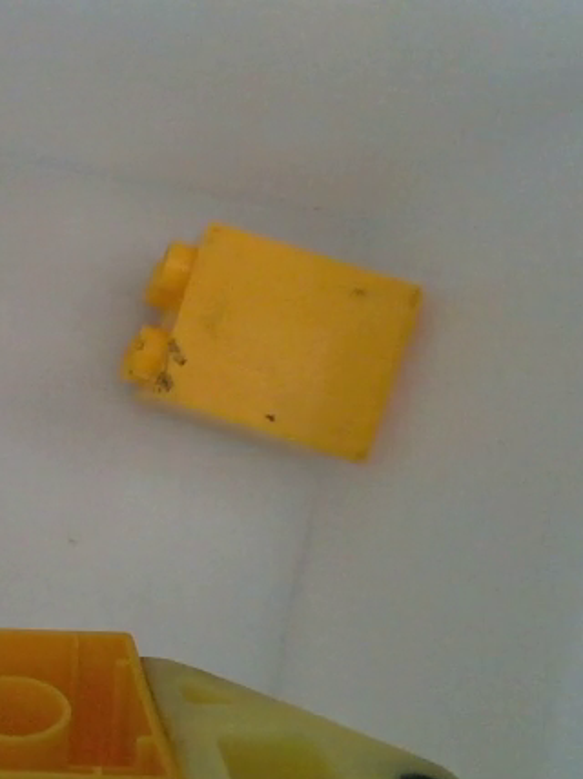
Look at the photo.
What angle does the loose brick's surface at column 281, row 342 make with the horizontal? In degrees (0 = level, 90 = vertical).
4°.

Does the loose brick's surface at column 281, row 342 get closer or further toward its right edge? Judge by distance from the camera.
Further.

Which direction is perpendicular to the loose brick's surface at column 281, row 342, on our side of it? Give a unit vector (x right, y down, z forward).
x=0.33, y=0.04, z=-0.94

